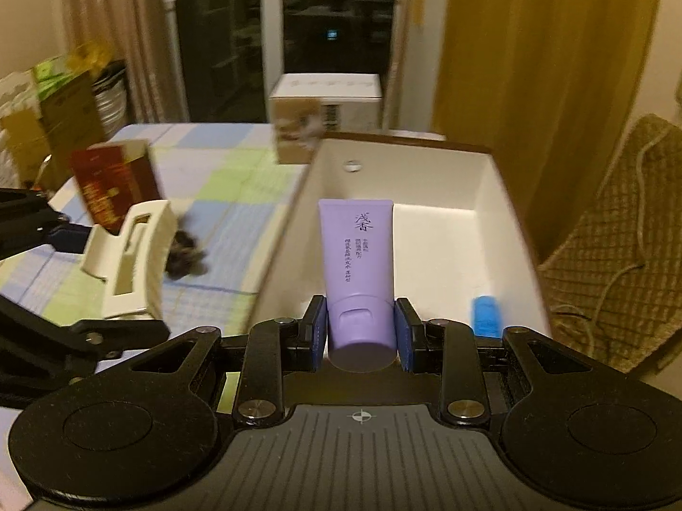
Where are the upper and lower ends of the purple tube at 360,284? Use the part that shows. 356,196 and 363,372
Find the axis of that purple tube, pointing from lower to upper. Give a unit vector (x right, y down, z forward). x=0.00, y=-0.82, z=0.57
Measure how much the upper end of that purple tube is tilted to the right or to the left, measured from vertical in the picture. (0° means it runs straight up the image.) left by 2 degrees
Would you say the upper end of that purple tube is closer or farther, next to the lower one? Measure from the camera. farther
